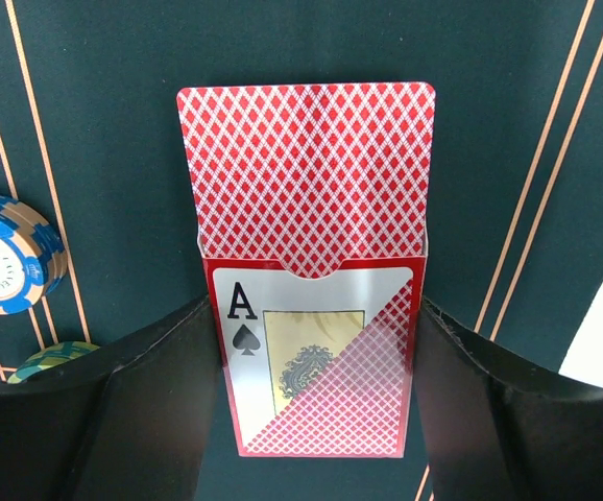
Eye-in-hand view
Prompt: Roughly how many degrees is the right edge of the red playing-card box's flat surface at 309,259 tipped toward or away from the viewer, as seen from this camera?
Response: Toward by 5°

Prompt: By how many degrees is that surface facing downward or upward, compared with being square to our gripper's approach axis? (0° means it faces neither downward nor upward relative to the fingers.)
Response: Up by 25°

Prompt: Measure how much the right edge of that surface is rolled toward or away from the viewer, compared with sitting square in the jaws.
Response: Toward by 1°

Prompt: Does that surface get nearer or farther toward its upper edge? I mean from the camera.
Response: Nearer

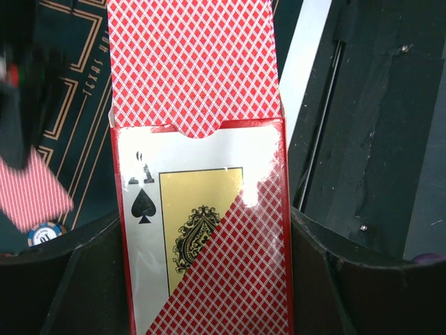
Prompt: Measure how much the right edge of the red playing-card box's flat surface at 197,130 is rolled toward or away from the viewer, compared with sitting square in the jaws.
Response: Away by 4°

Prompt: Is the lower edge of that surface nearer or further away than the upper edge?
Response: Nearer

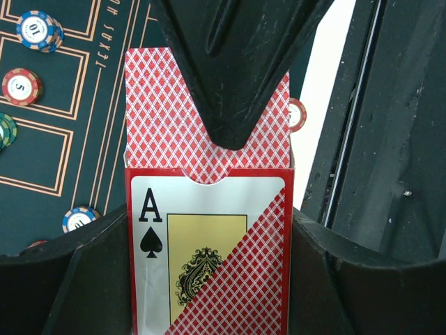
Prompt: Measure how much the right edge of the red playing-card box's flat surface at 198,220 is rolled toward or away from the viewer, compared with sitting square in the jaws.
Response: Toward by 2°

